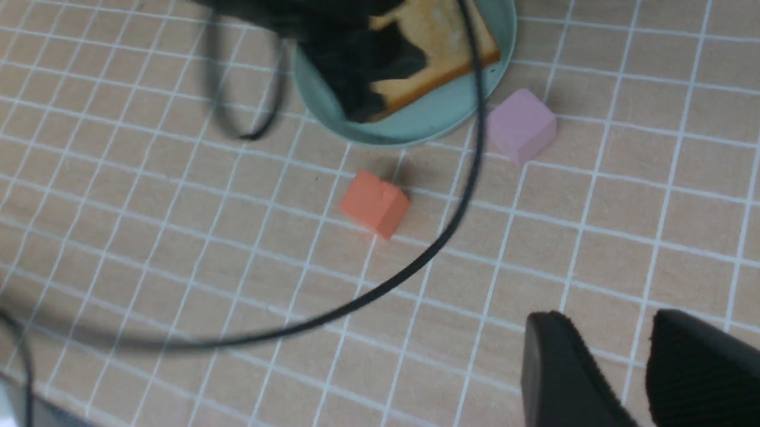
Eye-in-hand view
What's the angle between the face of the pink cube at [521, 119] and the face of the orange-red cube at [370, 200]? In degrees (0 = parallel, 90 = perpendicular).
2 degrees.
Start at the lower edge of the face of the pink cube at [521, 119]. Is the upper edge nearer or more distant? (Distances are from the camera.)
More distant.
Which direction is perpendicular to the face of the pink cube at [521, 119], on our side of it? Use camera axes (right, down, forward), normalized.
(-0.31, -0.28, -0.91)
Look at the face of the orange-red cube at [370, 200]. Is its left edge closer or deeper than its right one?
Deeper.
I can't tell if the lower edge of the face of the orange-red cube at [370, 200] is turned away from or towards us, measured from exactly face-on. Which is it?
Towards.
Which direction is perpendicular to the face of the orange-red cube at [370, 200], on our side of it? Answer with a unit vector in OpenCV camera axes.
(-0.29, -0.26, -0.92)
